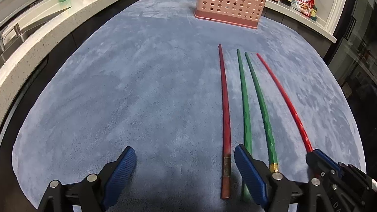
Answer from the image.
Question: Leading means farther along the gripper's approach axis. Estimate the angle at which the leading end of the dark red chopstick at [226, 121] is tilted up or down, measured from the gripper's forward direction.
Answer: 38 degrees up

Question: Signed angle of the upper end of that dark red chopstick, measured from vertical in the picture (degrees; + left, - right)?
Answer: 2

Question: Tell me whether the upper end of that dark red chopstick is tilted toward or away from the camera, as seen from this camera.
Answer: Away

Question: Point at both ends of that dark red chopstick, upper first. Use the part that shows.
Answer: [219, 44] and [225, 199]

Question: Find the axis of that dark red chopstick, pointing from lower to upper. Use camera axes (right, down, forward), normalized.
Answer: x=0.11, y=-0.79, z=0.60

